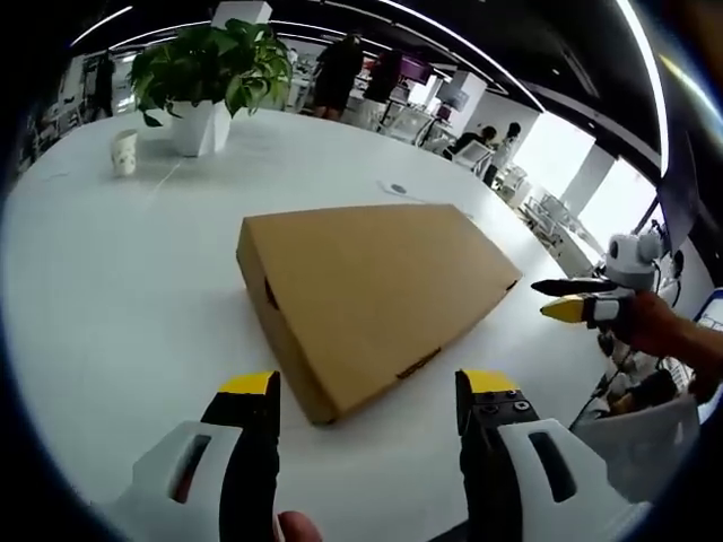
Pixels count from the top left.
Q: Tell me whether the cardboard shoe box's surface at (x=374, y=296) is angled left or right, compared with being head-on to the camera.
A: Right.
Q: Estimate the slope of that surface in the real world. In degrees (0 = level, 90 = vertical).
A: 1°.
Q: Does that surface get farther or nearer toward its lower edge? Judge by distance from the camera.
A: Nearer.
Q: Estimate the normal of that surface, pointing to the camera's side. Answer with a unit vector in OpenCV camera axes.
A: [0.32, -0.65, -0.69]
